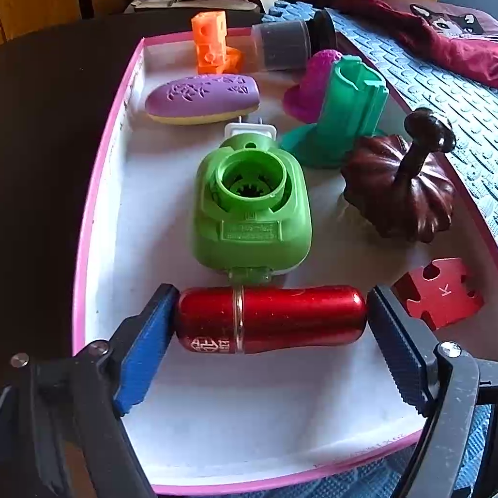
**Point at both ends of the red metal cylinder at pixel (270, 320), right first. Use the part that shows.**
(366, 314) and (174, 319)

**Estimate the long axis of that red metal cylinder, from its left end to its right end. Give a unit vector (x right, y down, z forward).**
[1.00, 0.00, 0.03]

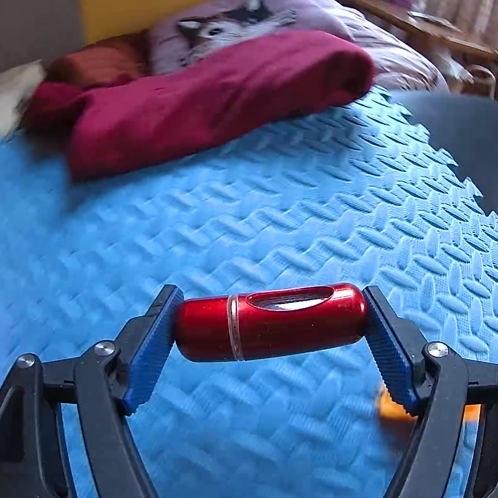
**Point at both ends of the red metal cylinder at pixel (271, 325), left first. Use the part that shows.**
(174, 334) and (366, 308)

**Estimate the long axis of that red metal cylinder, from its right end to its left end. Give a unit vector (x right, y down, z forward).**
[-0.99, 0.12, -0.01]

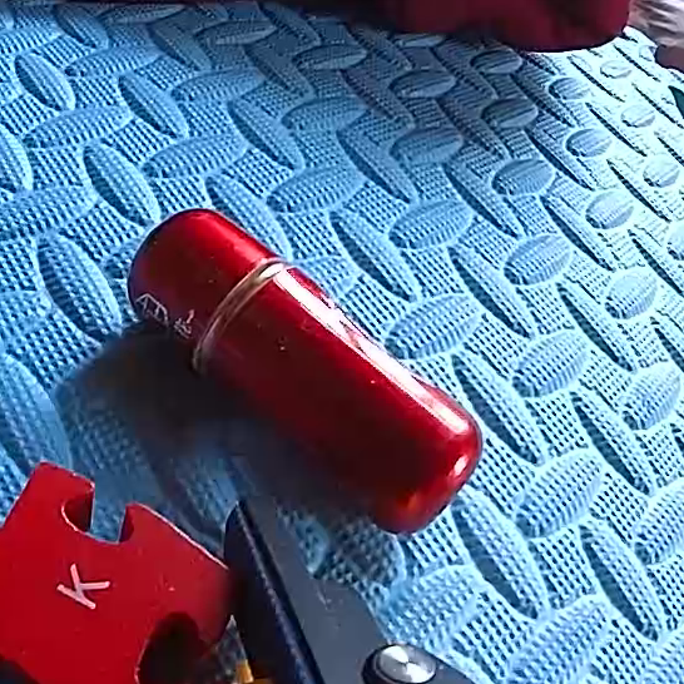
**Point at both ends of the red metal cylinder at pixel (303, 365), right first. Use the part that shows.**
(454, 498) and (148, 235)

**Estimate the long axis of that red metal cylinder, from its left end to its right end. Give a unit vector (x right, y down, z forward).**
[0.77, 0.63, -0.14]

